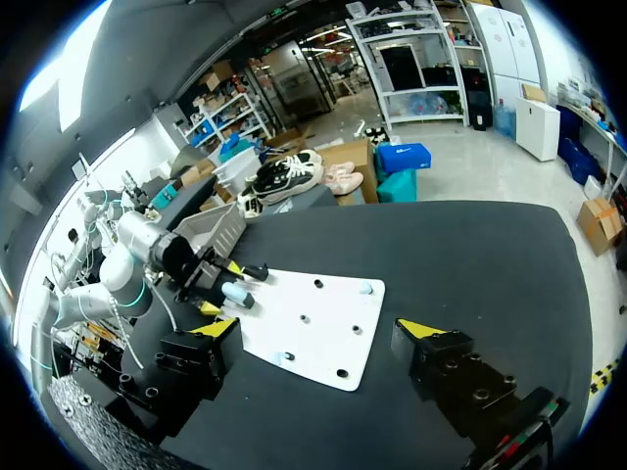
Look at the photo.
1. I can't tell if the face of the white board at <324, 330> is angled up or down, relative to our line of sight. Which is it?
Up.
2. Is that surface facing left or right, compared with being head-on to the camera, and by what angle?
Left by 22°.
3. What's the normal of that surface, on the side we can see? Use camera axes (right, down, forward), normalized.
x=-0.40, y=-0.67, z=-0.63
